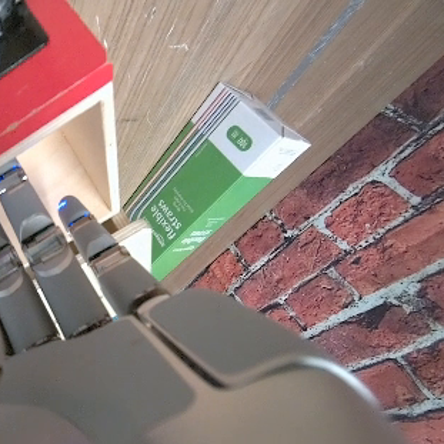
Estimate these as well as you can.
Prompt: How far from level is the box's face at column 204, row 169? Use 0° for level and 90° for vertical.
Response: 86 degrees

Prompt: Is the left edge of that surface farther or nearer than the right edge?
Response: Farther

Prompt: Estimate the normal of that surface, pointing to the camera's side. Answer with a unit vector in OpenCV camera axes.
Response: (-0.43, 0.07, -0.90)

